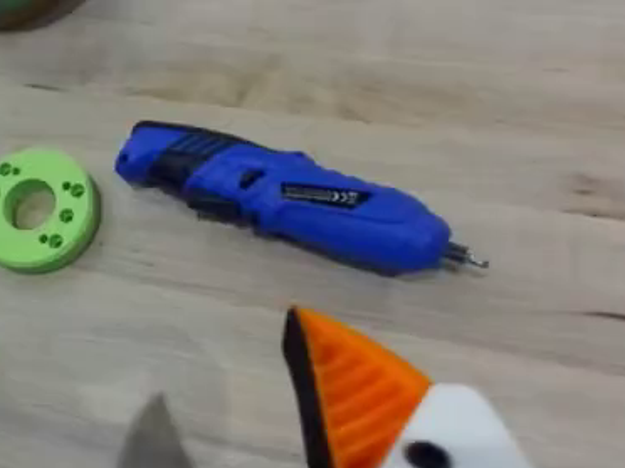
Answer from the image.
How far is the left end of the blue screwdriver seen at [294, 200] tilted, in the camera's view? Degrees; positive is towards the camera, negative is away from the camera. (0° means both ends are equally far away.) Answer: -9
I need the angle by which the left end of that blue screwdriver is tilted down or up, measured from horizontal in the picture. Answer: up by 20°
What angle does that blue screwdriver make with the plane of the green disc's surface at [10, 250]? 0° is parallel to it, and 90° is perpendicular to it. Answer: 2°
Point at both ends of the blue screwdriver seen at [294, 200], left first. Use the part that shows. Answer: [124, 138] and [486, 269]
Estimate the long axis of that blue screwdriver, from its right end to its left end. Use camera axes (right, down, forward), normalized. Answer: (-0.92, -0.37, 0.09)
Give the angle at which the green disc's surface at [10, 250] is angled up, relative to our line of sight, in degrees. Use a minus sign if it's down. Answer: 21
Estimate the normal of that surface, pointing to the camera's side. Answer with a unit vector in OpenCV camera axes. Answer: (0.08, -0.35, -0.93)
